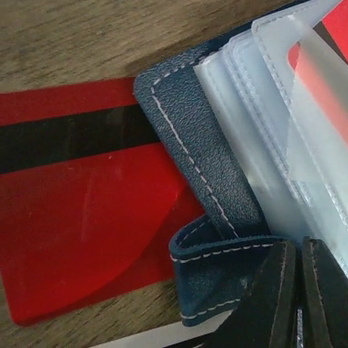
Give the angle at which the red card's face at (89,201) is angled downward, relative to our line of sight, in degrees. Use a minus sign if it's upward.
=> 8
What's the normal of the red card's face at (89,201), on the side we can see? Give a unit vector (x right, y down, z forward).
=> x=0.08, y=0.07, z=-0.99
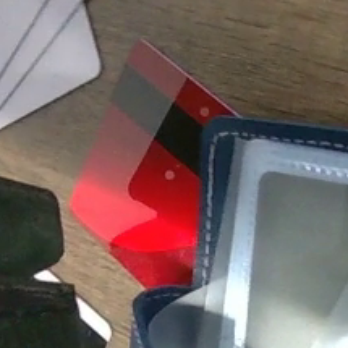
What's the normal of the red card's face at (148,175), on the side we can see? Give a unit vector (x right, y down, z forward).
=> x=-0.62, y=0.10, z=-0.77
